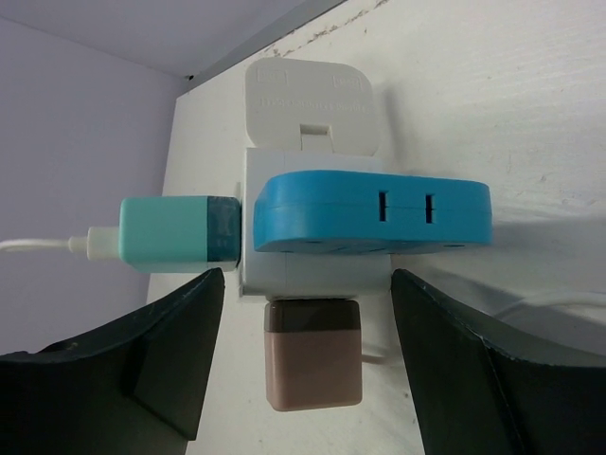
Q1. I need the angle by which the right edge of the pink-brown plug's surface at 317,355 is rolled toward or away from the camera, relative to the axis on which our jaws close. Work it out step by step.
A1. Normal (right, down, forward): (0.12, -0.15, -0.98)
Line between the fingertips: (1.00, 0.00, -0.02)
Result: away by 8°

